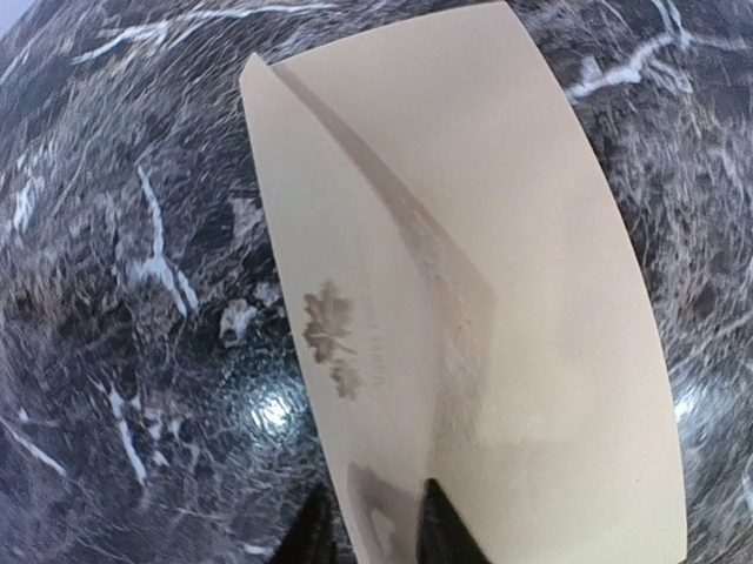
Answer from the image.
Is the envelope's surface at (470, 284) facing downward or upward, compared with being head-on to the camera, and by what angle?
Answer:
up by 8 degrees
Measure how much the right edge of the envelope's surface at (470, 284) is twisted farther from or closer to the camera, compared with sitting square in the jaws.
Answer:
closer by 10 degrees
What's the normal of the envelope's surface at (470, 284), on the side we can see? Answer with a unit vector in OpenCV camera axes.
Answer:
(-0.17, -0.14, -0.98)
